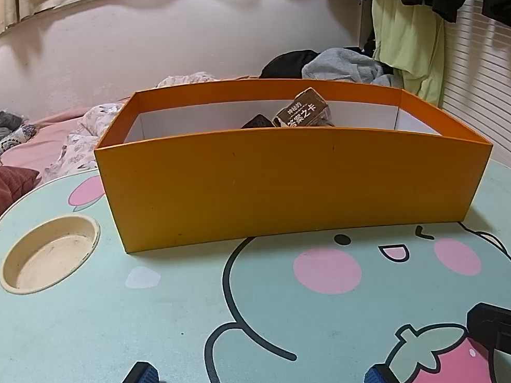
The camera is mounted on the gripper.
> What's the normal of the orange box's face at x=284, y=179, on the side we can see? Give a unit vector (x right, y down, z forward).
(0.16, 0.52, -0.84)
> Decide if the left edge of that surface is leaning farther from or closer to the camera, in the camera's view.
Closer
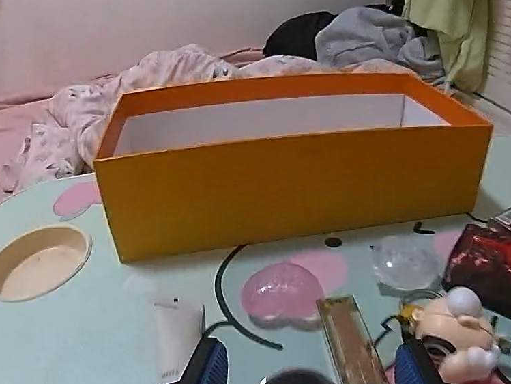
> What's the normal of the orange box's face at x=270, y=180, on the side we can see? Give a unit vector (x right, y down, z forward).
(0.16, 0.50, -0.85)
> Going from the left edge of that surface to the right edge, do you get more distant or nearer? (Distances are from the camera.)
More distant
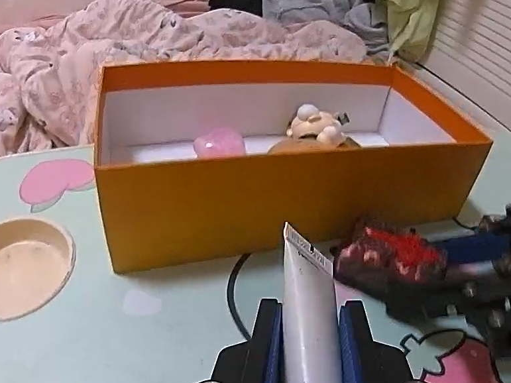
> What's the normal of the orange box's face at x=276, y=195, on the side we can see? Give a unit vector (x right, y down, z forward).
(0.29, 0.62, -0.73)
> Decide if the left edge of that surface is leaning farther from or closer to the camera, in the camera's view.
Closer
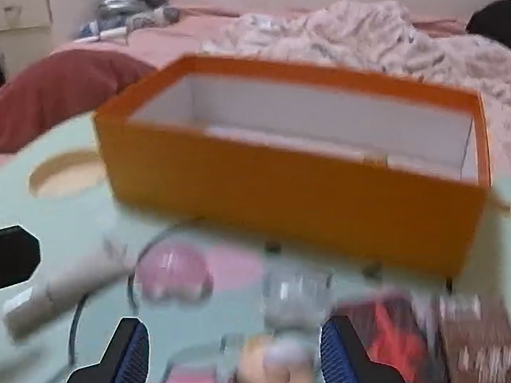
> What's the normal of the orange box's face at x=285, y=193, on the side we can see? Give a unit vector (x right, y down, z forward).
(-0.39, 0.57, -0.73)
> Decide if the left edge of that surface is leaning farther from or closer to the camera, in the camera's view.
Farther
